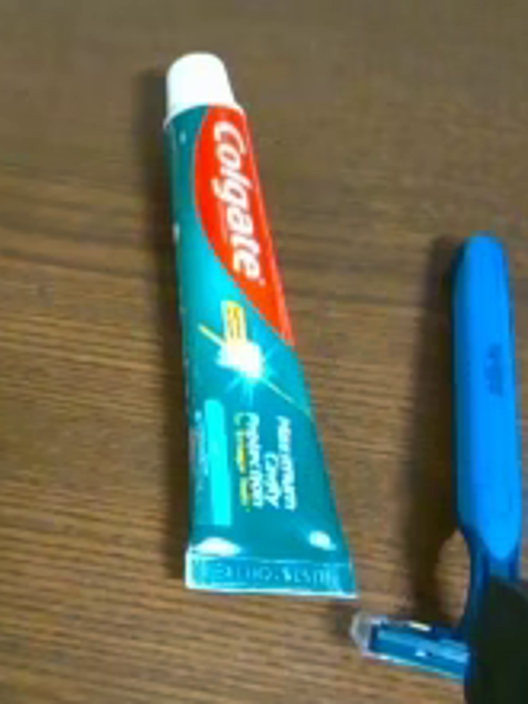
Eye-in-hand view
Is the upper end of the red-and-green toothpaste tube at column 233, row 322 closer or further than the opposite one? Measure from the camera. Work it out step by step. Ends: upper column 193, row 54; lower column 275, row 602
Axis, lower to upper (right, down, forward): (-0.13, -0.89, 0.45)
Result: Further.
